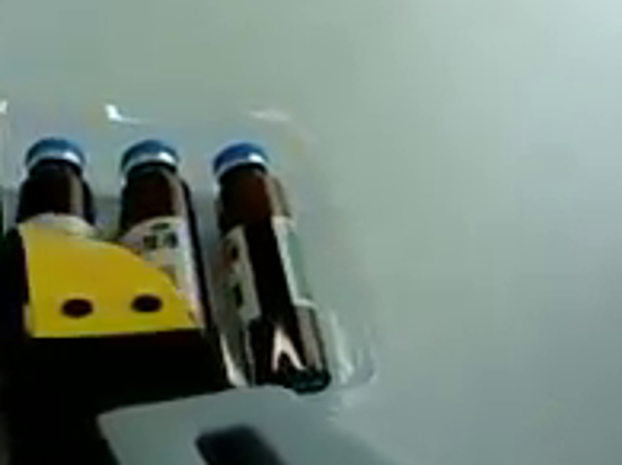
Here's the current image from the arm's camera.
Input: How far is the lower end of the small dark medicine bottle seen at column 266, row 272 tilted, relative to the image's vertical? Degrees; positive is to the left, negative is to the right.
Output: -13
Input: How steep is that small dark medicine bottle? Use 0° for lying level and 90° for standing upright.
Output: 1 degree.
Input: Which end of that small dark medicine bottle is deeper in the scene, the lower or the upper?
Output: Upper.
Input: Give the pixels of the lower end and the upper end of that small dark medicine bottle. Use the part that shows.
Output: column 292, row 398 and column 233, row 145
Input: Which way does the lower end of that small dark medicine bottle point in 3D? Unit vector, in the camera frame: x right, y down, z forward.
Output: (0.29, 0.84, -0.46)
